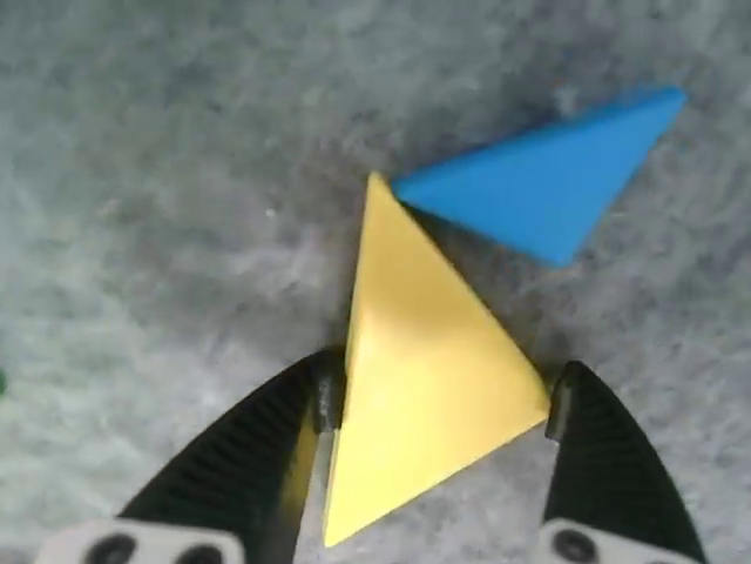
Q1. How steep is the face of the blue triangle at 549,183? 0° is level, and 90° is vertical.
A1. 1°

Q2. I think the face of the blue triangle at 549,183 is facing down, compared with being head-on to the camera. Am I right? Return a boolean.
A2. true

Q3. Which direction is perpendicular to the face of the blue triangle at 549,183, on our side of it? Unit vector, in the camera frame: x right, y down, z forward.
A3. [0.02, 0.53, -0.84]

